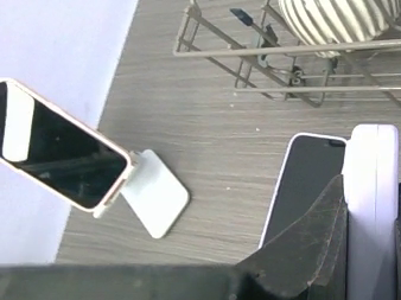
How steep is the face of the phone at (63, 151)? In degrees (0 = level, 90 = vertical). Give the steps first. Normal (right, down, forward): [-0.13, 0.13, -0.98]
Up: [-0.70, -0.27, -0.66]
Result: 45°
